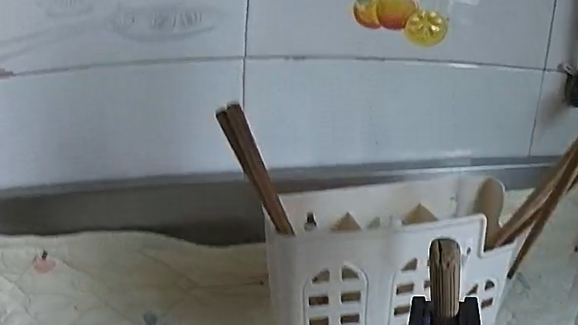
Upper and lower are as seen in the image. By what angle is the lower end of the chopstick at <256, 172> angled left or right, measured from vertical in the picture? right by 26 degrees
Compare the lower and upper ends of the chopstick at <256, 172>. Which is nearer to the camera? upper
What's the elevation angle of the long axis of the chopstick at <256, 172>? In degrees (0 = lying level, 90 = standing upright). 63 degrees
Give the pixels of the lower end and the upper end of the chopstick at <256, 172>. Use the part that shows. <288, 237> and <226, 106>
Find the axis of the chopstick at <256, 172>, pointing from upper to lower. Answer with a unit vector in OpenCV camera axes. x=0.30, y=0.71, z=0.64
